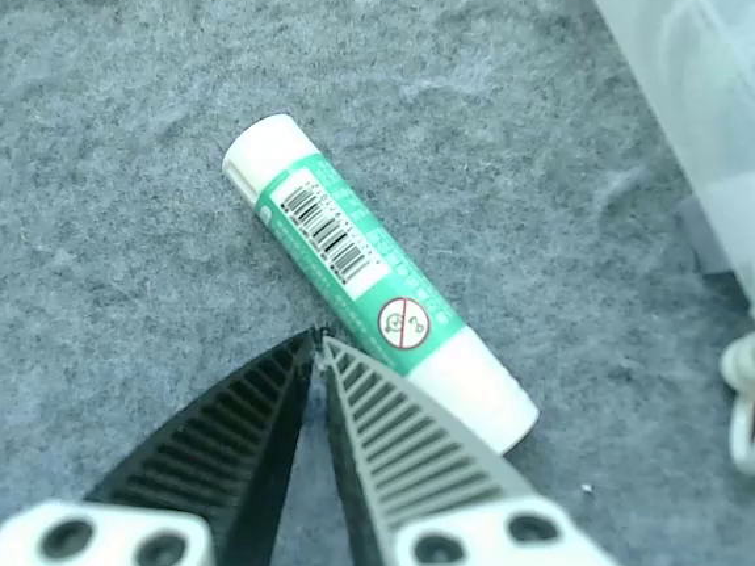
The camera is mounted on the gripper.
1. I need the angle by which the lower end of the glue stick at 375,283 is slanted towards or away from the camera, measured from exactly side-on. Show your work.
Ends: lower 515,445; upper 244,132
Axis, upper to lower (right, down, forward): (0.65, 0.75, -0.14)
Result: Towards the camera by 9 degrees
